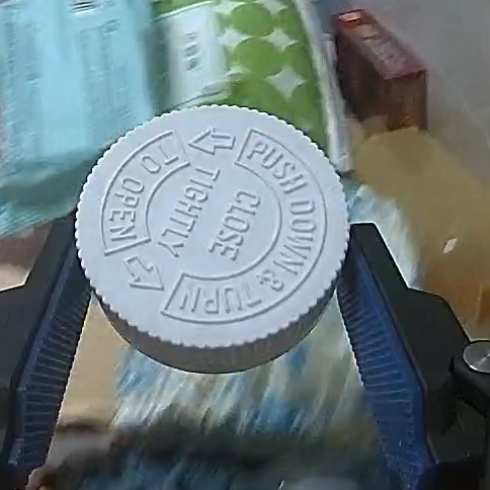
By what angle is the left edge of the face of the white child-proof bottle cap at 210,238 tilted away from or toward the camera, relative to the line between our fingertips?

away from the camera by 4°

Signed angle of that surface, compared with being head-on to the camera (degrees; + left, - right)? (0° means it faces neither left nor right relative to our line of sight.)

5

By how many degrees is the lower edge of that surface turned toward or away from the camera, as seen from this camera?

toward the camera by 23°

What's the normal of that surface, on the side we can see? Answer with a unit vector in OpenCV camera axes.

[-0.03, -0.38, -0.93]

